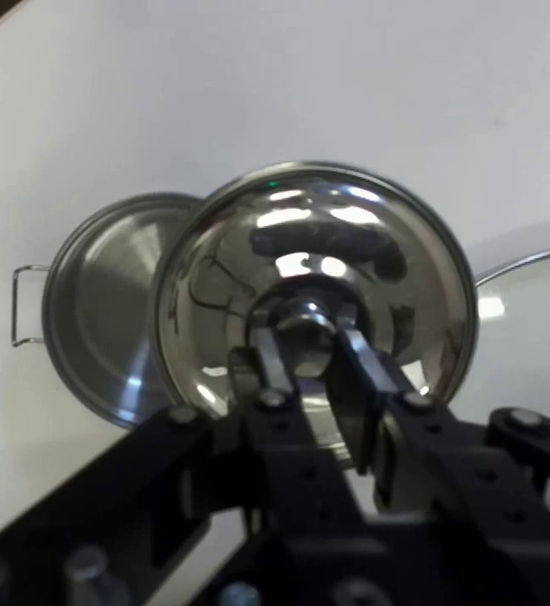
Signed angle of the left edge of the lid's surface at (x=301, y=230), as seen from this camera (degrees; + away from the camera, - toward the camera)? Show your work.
Normal (right, down, forward): [0.07, 0.22, -0.97]
Result: -6
